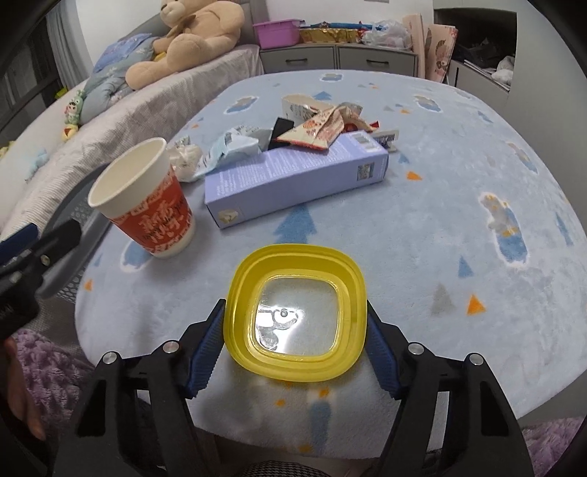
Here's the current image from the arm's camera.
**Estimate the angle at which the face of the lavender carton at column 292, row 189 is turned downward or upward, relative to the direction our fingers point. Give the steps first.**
Normal (right, down, forward): (0.28, 0.72, -0.63)
Fingers: (0.00, -0.22, 0.97)
Result: 36° down

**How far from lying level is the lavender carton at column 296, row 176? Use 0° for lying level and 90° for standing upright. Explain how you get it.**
Ends: right column 388, row 154; left column 206, row 206
Axis, left to right (right, down, forward): (0.95, -0.31, 0.07)
Up: (-0.13, -0.58, -0.80)
Result: 0°

